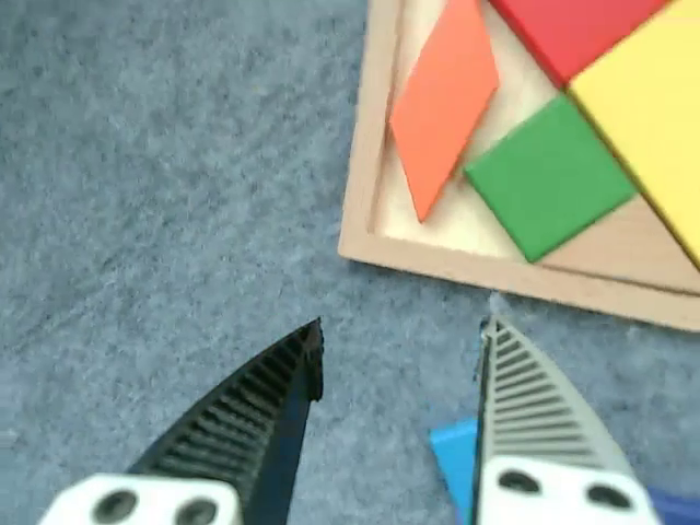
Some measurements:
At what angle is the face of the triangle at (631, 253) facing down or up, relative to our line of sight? Down by 4 degrees
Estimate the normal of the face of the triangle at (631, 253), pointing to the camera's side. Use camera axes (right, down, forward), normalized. (-0.27, 0.09, -0.96)
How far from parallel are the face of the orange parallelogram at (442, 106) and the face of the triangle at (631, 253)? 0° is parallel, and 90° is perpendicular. 1 degree
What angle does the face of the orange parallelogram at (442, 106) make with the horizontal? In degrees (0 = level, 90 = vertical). 2 degrees
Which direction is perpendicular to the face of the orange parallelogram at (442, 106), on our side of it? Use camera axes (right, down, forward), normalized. (-0.29, 0.09, -0.95)
